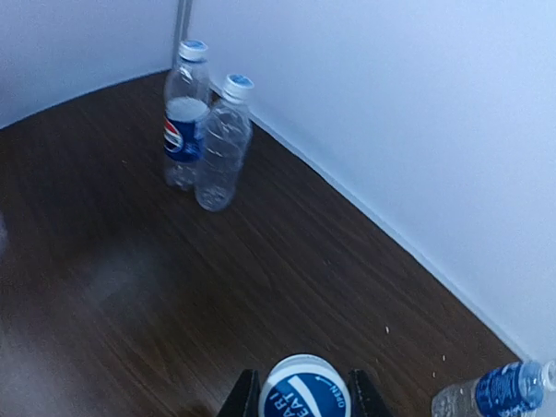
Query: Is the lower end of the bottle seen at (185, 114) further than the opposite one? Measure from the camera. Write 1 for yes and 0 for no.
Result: 1
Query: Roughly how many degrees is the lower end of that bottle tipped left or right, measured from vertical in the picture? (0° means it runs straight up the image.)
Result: 5° left
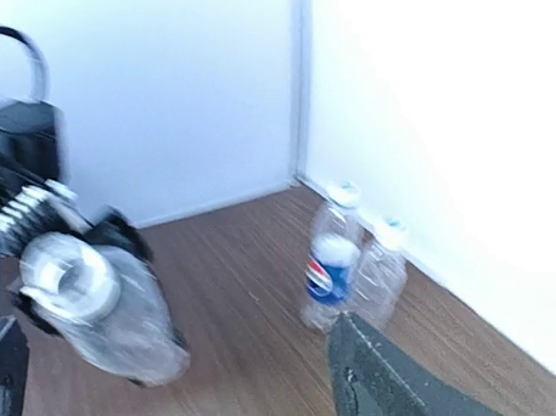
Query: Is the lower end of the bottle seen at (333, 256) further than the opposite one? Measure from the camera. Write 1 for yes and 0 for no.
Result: 1
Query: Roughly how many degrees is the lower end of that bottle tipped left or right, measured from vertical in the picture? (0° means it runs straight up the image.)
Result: 10° left
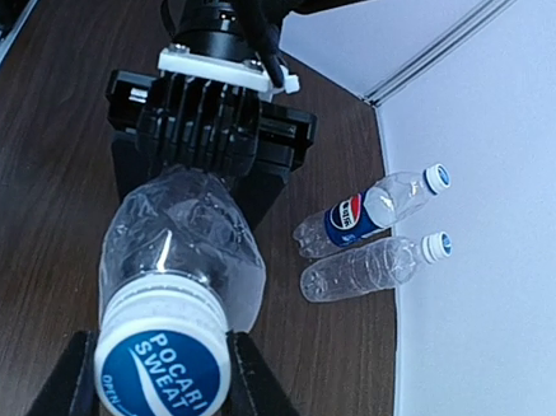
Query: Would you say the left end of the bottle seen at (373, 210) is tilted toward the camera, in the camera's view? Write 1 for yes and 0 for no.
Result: 0
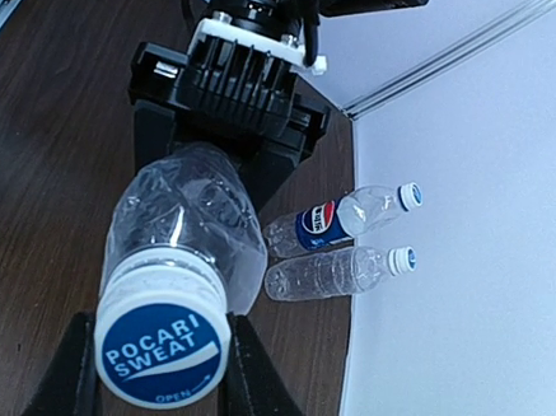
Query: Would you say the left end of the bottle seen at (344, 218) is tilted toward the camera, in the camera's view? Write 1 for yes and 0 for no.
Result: 0
